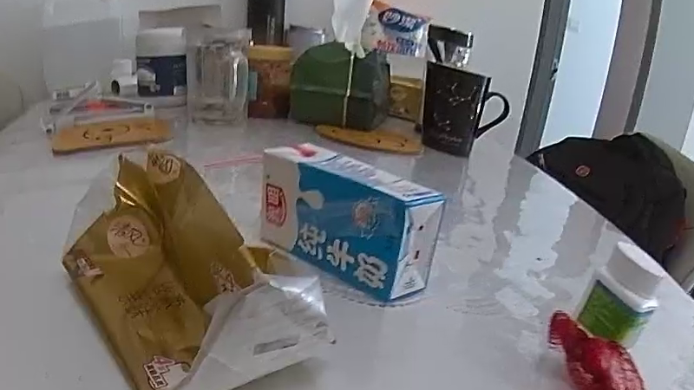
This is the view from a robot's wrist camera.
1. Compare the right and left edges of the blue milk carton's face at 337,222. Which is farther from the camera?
left
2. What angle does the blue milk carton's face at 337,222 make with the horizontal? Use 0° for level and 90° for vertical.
89 degrees
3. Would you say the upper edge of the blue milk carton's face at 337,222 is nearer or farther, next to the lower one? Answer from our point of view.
nearer
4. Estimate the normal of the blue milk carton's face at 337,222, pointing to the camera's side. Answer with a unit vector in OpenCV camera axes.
[-0.63, 0.13, -0.77]
